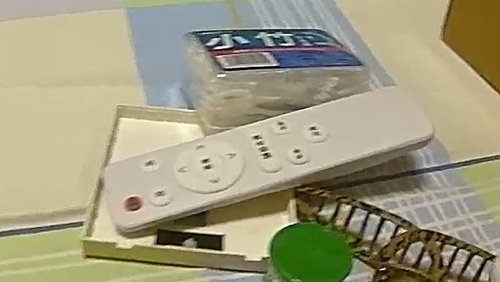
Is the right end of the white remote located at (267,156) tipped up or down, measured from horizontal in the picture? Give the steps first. Ends: right (426,108); left (106,204)
Result: Up
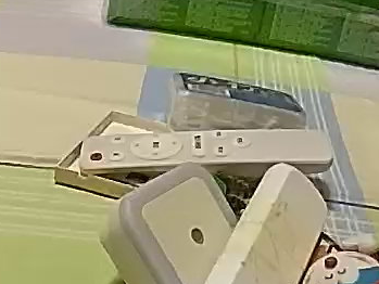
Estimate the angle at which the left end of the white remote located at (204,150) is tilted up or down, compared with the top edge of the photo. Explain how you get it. Ends: left (77,157); right (332,148)
Result: Down by 2 degrees
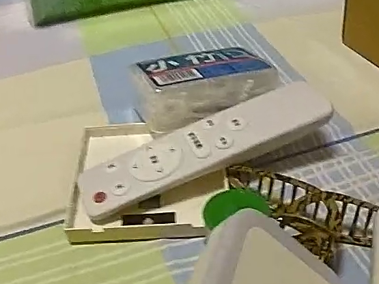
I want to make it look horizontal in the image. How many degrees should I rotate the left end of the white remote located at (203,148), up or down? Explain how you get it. Ends: left (80,201); right (328,97)
Result: Turn it up by 23 degrees
